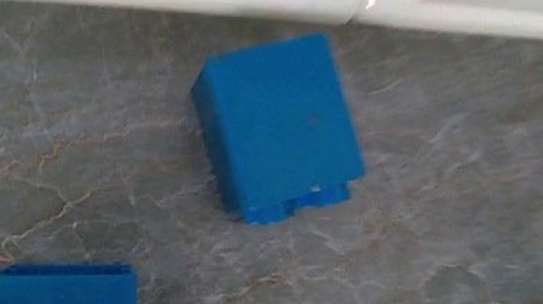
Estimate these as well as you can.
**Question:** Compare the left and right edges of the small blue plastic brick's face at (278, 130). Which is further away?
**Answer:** the right edge

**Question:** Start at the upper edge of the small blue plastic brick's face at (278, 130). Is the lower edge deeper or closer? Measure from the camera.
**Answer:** closer

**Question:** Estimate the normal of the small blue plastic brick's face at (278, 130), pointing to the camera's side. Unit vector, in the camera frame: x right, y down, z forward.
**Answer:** x=0.25, y=-0.14, z=-0.96

